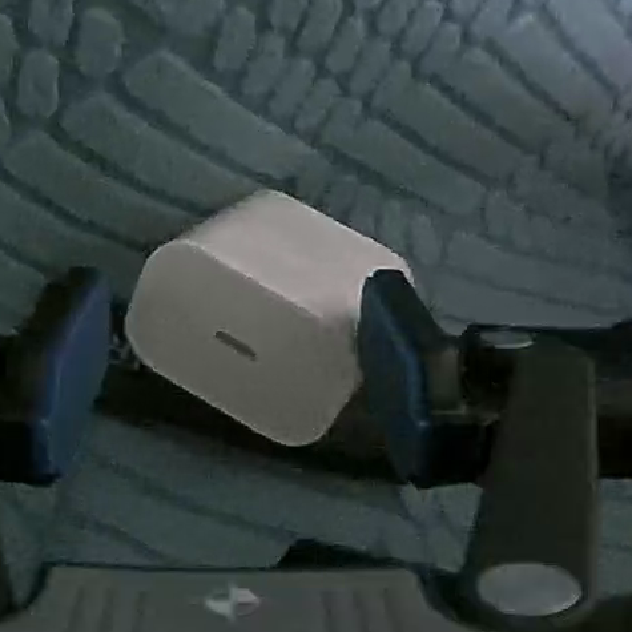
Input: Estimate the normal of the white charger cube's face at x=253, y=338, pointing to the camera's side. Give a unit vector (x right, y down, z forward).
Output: (-0.31, 0.37, -0.88)
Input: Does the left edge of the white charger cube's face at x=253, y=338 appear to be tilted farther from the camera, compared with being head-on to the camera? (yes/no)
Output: yes
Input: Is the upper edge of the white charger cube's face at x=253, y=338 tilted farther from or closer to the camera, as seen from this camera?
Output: closer
